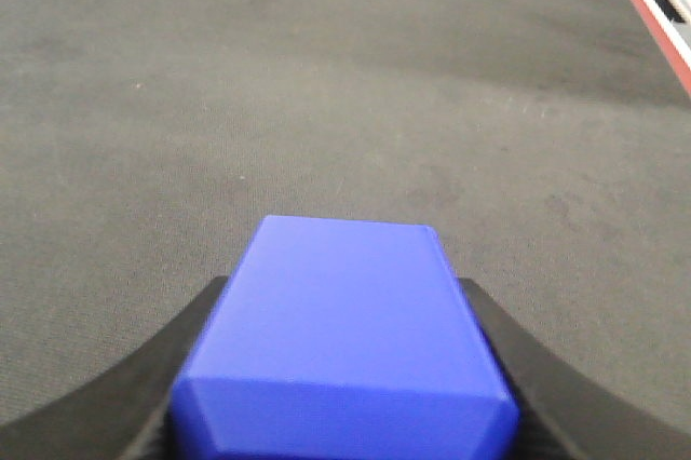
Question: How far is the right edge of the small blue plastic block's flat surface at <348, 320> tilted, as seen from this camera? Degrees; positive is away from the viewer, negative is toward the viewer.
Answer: 8

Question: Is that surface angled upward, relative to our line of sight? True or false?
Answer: true

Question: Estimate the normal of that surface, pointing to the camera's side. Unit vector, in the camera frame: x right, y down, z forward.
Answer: x=0.07, y=-0.90, z=-0.43

